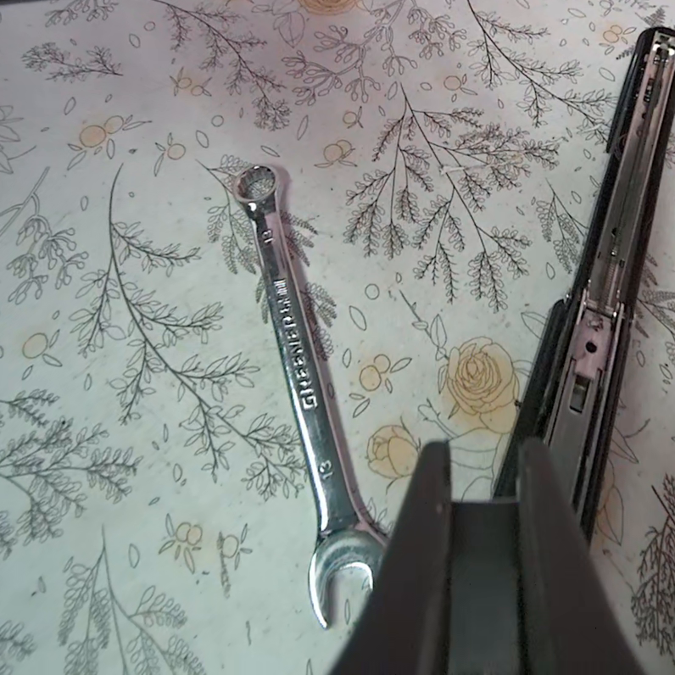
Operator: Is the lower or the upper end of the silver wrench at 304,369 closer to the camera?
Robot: the lower end
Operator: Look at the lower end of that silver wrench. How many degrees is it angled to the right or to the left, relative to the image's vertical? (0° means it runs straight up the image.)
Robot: to the right by 14°
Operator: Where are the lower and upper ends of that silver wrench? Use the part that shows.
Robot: 362,607 and 254,166
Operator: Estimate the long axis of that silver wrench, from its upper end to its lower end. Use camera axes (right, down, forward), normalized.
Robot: x=0.30, y=0.90, z=-0.32
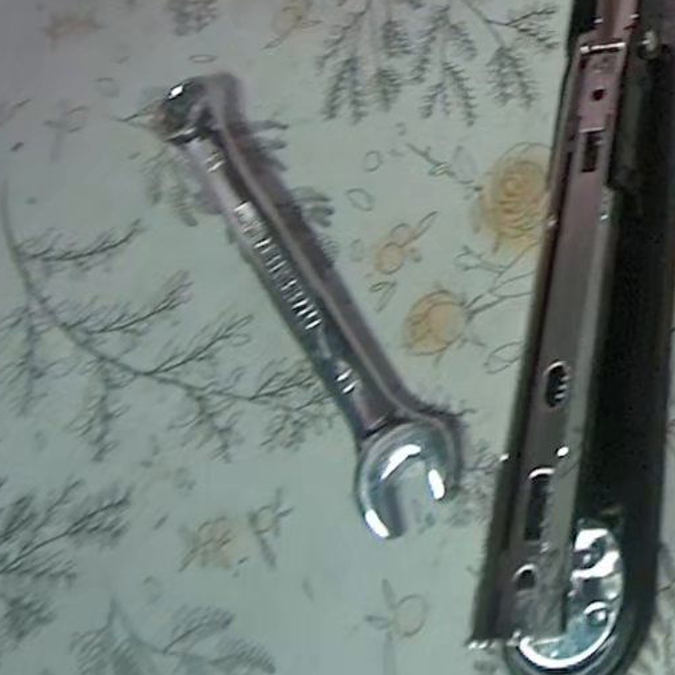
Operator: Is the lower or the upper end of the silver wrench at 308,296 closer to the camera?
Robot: the lower end
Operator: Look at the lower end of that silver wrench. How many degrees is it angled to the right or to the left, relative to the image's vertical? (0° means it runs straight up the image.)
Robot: to the right by 31°
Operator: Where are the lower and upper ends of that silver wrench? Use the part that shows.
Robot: 434,506 and 182,83
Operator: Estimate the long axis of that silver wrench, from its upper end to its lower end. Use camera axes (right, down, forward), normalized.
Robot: x=0.47, y=0.73, z=-0.50
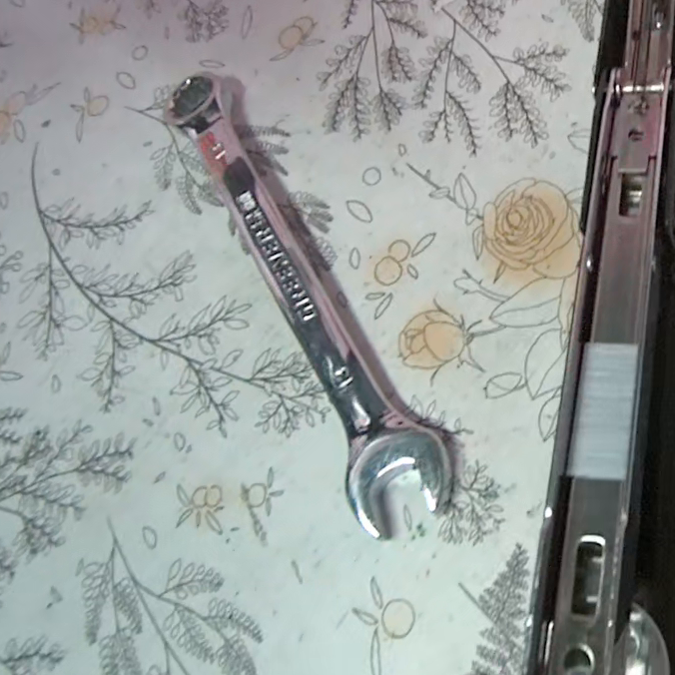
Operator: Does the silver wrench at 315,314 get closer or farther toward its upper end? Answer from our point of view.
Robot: farther
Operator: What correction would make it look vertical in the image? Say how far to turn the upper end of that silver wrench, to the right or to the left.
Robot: turn it to the right by 30°
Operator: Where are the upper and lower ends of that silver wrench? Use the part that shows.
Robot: 182,79 and 429,515
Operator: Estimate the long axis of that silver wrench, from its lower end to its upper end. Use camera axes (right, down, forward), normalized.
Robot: x=-0.39, y=-0.71, z=0.58
